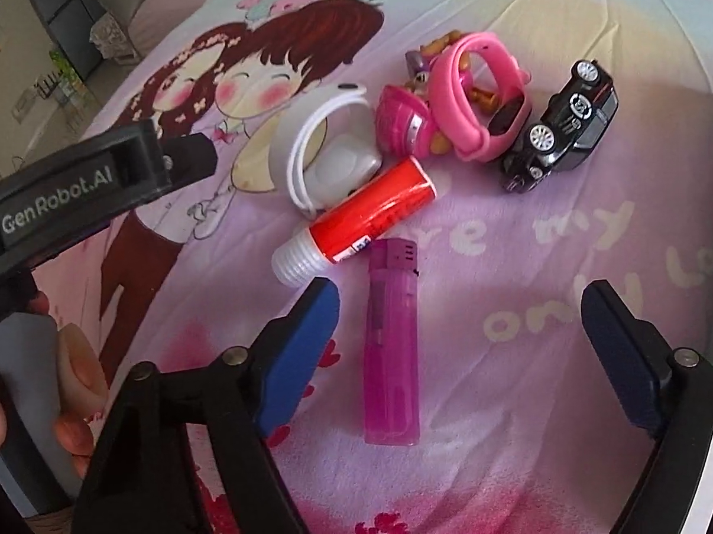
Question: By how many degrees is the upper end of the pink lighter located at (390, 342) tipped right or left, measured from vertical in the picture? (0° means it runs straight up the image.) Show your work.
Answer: Ends: upper (393, 238); lower (391, 445)
Result: right by 1°

